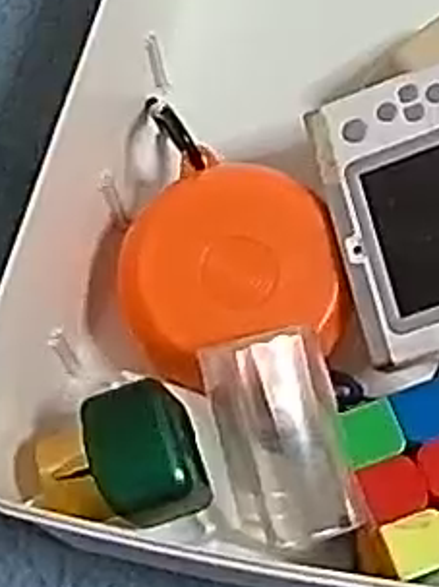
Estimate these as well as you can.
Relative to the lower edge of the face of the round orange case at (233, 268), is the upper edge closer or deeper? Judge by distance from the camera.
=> deeper
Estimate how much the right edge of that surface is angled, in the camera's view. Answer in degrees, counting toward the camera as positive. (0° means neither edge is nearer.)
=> -3
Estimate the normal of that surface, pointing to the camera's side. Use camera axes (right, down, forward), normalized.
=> [0.04, -0.24, -0.97]
